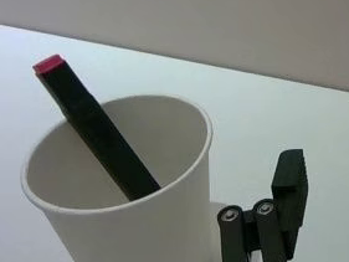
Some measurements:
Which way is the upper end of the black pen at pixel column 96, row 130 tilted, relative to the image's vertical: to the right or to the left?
to the left
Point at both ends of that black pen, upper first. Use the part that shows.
column 43, row 60 and column 146, row 197
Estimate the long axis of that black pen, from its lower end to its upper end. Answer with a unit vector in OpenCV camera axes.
[-0.57, -0.81, -0.09]
